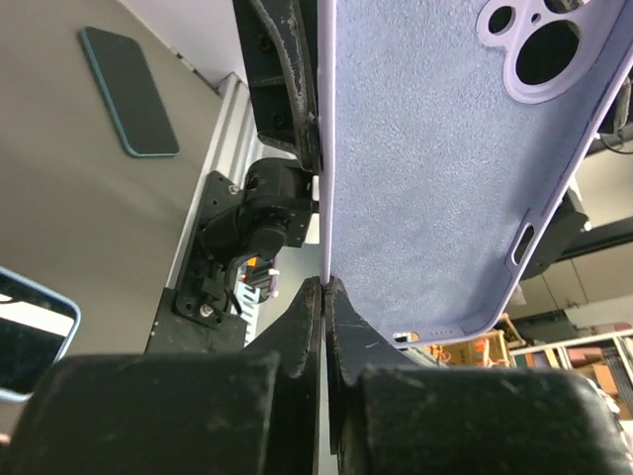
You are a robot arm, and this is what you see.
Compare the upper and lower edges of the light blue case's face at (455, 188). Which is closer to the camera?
Upper.
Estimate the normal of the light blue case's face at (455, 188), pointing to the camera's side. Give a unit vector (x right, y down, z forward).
[0.06, 0.64, -0.77]
